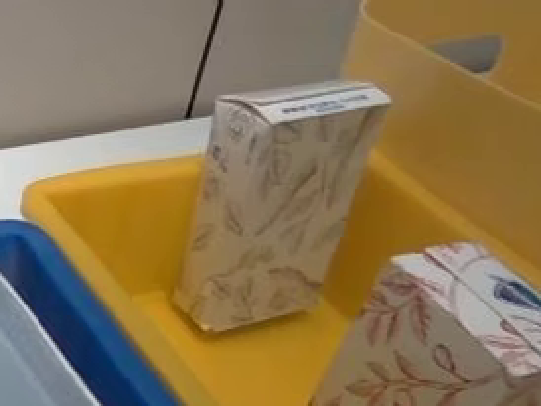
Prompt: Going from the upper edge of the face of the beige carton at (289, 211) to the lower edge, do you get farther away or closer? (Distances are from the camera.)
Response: Farther away.

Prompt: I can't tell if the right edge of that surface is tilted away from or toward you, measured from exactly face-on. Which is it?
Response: Away from me.

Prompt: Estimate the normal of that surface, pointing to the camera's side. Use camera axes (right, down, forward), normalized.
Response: x=0.63, y=0.43, z=-0.65

